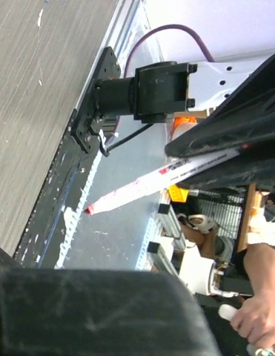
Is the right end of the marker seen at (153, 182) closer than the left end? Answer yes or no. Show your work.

Ends: right (237, 147); left (85, 212)
Axis, left to right (right, down, forward): (0.86, -0.42, 0.30)
Result: No

